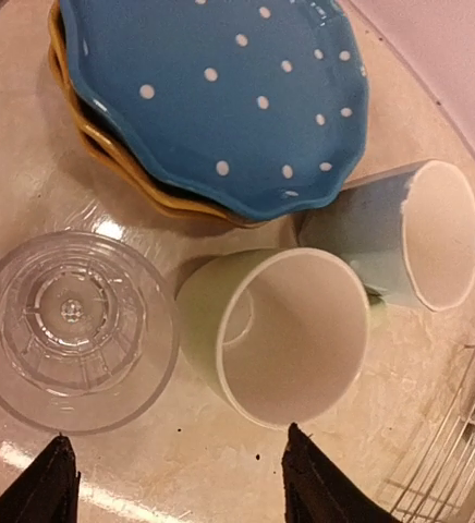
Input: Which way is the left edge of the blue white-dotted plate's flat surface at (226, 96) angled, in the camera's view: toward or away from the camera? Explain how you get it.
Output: Normal (right, down, forward): (0.59, 0.02, -0.80)
Result: toward
